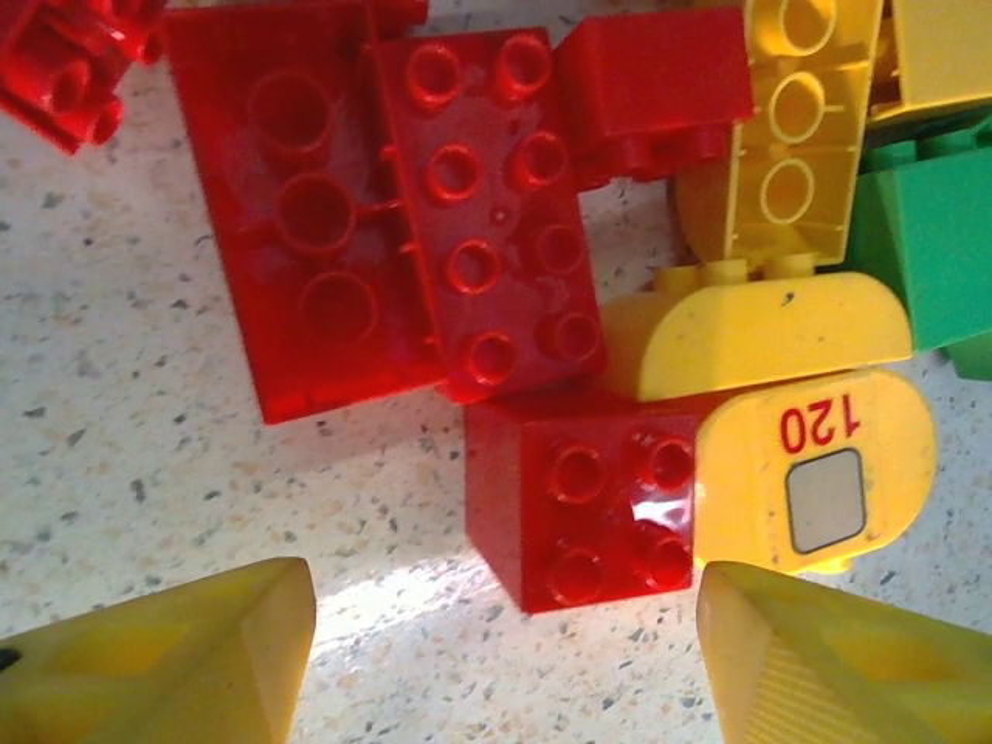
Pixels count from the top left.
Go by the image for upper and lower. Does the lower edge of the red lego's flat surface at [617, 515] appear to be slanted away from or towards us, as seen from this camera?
Away
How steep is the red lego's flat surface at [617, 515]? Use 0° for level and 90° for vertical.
5°
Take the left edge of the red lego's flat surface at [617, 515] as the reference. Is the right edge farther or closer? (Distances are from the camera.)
Farther
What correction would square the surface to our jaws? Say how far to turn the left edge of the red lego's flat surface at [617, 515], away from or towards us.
Turn it away from us by 12°
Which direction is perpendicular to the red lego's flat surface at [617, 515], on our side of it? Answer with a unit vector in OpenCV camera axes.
[0.19, 0.08, -0.98]
